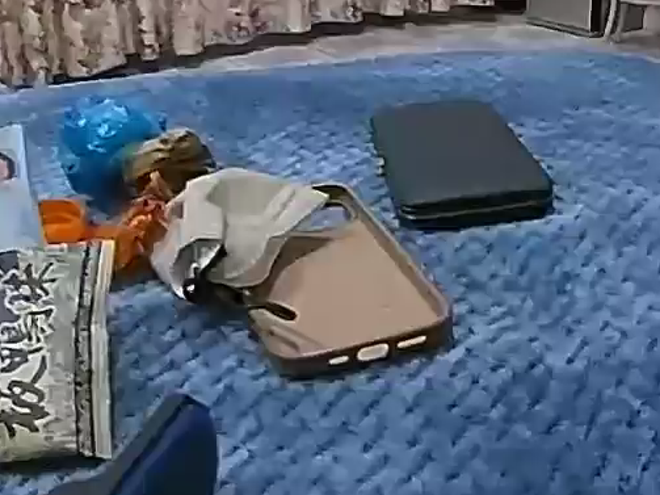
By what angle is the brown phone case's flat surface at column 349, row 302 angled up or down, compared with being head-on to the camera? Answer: Up by 58 deg
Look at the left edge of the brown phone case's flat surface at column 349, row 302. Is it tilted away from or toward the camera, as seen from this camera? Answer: Away
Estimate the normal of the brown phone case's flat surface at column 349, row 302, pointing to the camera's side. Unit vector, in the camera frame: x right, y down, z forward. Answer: x=-0.09, y=-0.88, z=-0.47
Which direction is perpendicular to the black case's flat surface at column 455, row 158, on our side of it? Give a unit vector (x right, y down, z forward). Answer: x=-0.12, y=-0.87, z=-0.48
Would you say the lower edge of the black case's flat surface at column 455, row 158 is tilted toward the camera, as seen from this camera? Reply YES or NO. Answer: YES
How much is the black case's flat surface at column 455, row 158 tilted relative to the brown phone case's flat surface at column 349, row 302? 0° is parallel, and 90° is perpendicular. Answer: 2 deg
